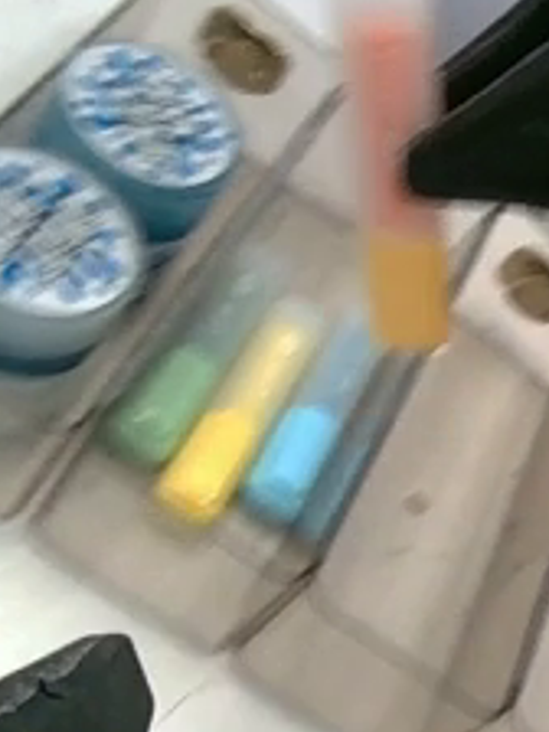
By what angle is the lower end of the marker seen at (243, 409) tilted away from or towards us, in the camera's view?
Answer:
towards by 46°
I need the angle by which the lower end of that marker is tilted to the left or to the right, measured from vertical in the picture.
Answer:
left by 31°
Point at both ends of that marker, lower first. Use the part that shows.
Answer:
(178, 517) and (309, 302)
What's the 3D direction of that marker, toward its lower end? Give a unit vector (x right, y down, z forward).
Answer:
[-0.35, 0.57, -0.74]
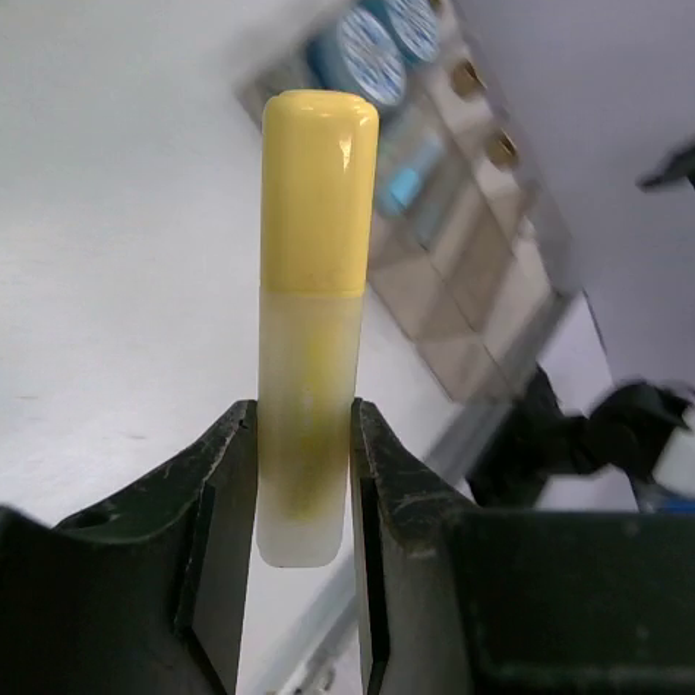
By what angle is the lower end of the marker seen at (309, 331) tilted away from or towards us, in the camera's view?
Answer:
away by 24°
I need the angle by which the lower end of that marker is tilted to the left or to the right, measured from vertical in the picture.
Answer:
left by 2°
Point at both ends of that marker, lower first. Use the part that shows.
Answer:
(300, 567) and (318, 90)
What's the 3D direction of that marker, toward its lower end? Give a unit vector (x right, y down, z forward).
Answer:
[-0.06, 0.93, 0.36]
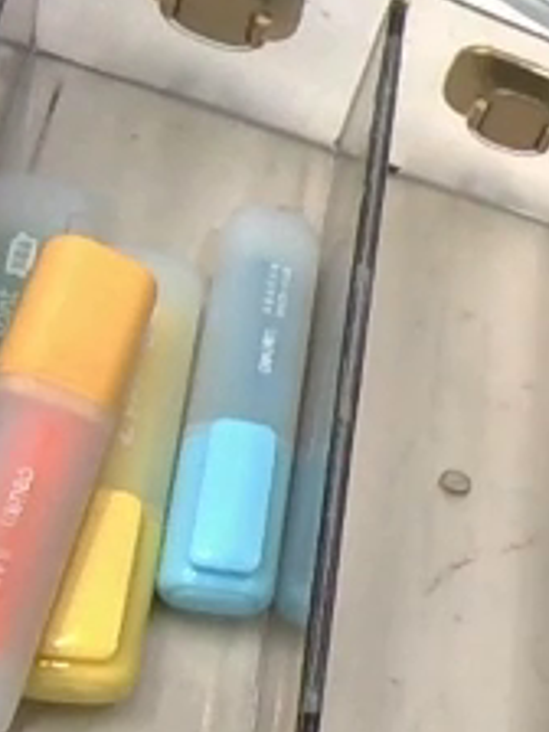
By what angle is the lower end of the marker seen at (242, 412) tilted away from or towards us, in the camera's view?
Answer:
towards by 39°
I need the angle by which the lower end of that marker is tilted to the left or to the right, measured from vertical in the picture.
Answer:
left by 9°
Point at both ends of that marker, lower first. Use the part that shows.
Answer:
(211, 615) and (274, 209)
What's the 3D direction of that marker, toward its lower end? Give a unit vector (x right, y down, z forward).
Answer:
[-0.12, 0.76, -0.64]
